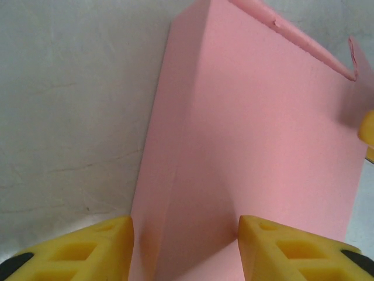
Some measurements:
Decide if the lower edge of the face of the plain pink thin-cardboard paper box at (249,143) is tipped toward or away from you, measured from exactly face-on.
away
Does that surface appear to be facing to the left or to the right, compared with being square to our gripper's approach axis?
right
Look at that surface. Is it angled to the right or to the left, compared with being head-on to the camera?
right
